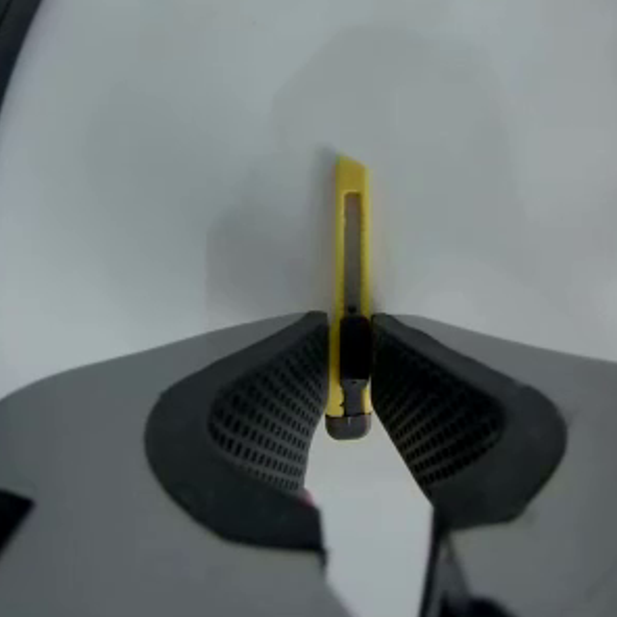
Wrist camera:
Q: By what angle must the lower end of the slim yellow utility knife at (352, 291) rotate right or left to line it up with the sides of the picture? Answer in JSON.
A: {"turn": "right", "degrees": 1}
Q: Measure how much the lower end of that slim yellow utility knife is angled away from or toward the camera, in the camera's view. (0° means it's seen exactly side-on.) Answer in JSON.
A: {"direction": "away", "degrees": 3}
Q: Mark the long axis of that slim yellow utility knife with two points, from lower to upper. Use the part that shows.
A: (349, 439) and (353, 157)
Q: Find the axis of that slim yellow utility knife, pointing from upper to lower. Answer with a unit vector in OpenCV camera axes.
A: x=-0.03, y=0.99, z=0.10
